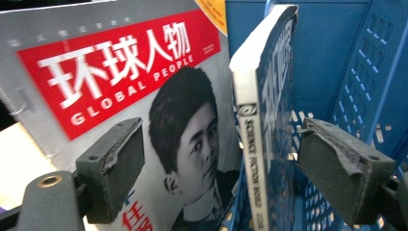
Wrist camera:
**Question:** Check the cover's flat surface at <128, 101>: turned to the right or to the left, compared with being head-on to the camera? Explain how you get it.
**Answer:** Normal (right, down, forward): (0.84, 0.06, -0.54)
Result: Right

